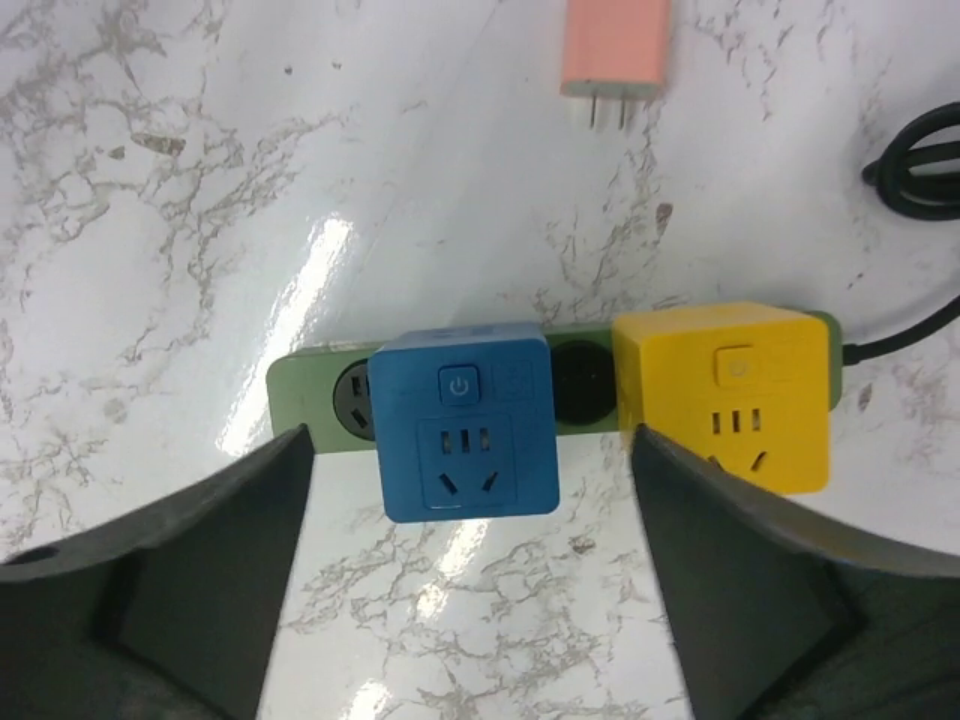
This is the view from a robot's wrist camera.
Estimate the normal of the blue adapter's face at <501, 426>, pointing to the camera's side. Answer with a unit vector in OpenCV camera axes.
(-0.04, 0.15, -0.99)
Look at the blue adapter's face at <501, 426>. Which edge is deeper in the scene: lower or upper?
lower
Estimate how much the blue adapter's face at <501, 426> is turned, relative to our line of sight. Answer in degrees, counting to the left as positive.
0
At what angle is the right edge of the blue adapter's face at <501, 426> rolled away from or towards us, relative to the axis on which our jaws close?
3 deg towards
